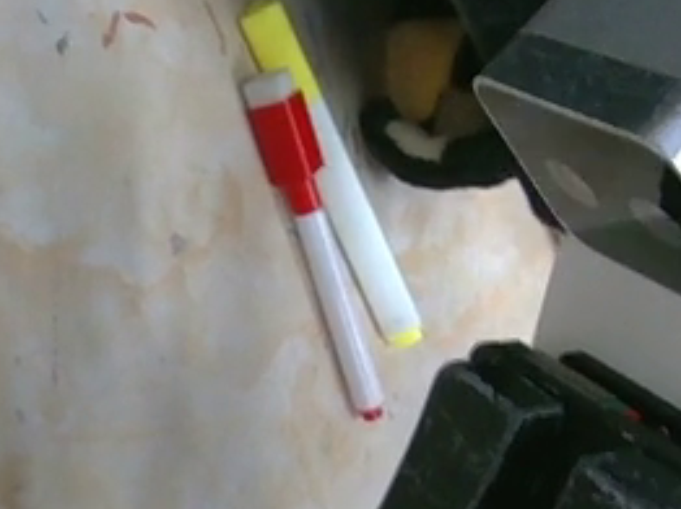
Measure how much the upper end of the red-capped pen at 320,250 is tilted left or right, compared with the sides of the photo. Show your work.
Ends: upper 265,73; lower 373,420
Result: Left by 17 degrees
